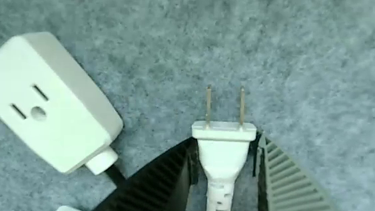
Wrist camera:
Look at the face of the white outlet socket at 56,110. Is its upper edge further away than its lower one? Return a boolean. false
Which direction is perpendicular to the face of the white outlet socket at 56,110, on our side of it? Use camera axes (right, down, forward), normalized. (-0.05, 0.29, -0.96)
